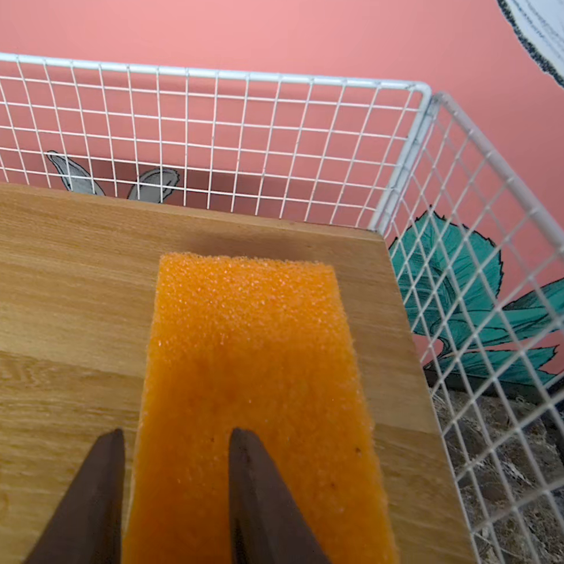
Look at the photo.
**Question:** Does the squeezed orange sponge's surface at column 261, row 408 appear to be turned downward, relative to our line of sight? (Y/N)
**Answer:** N

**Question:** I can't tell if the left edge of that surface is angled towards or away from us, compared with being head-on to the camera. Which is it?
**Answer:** Towards us.

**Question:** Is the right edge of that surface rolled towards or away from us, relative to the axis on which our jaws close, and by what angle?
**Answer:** Towards us by 1 deg.

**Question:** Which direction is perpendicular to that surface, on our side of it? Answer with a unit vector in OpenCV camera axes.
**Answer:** x=0.18, y=-0.65, z=-0.74

